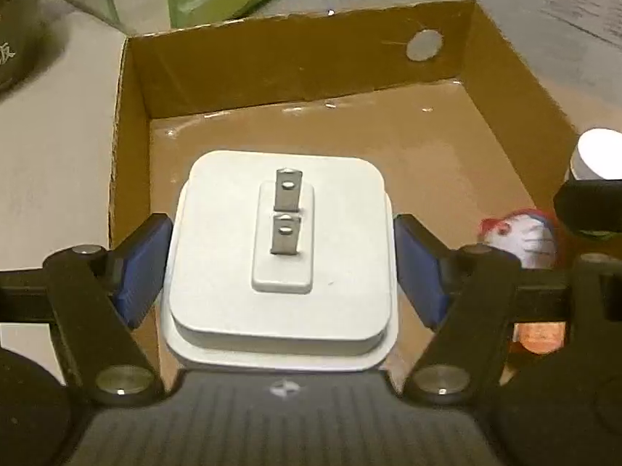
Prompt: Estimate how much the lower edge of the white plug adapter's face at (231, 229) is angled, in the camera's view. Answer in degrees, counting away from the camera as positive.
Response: -35

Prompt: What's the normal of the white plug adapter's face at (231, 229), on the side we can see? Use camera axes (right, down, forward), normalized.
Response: (0.04, -0.57, -0.82)

